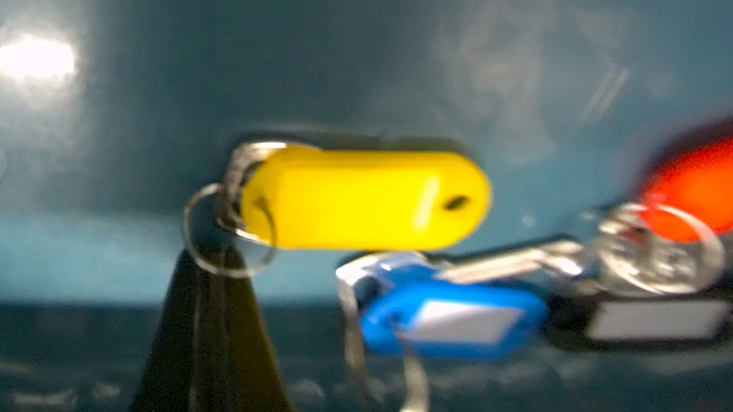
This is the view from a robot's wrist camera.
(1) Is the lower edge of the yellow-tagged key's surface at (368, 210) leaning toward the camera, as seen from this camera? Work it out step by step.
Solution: Normal (right, down, forward): (0.25, 0.67, -0.70)
Result: No.
